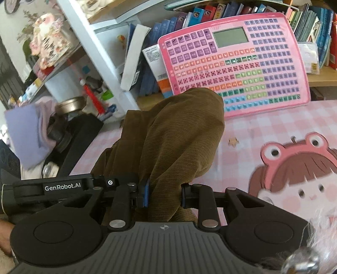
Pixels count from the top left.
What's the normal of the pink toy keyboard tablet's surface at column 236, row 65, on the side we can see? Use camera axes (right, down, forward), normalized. [-0.32, 0.29, -0.90]
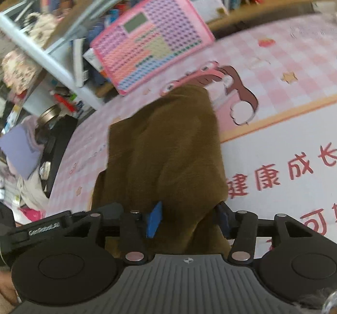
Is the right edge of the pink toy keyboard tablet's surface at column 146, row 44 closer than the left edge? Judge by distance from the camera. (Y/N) Y
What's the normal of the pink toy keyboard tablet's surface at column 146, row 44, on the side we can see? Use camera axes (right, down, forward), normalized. [-0.24, 0.51, -0.83]
